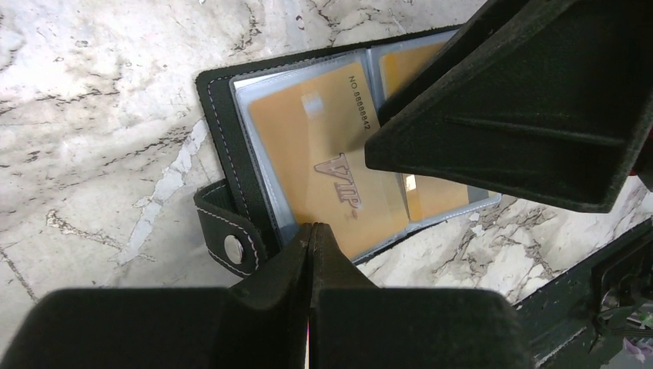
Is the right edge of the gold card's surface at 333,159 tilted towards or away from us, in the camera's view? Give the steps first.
Normal (right, down, forward): (0.36, 0.12, -0.93)
Result: away from us
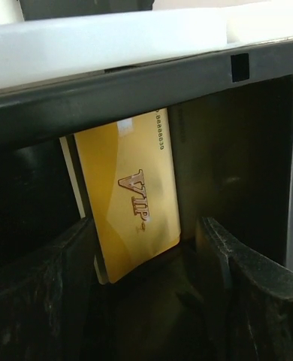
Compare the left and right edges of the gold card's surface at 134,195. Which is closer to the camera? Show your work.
Normal (right, down, forward): (0.52, 0.26, -0.81)
Result: the left edge
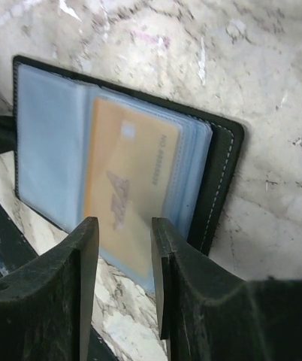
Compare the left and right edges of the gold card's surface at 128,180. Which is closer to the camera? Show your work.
Normal (right, down, forward): (-0.60, 0.24, -0.76)
Result: the right edge
